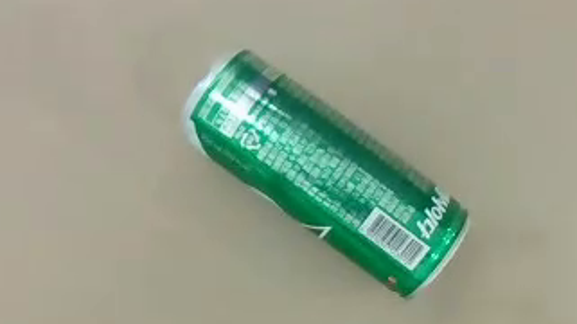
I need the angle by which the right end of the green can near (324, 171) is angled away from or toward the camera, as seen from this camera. 0°
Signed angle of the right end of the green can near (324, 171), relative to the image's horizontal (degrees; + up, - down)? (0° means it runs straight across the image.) -38
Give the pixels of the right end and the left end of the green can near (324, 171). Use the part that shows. (443, 267) and (201, 79)
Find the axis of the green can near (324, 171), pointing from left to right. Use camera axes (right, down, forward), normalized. (0.79, 0.61, -0.05)
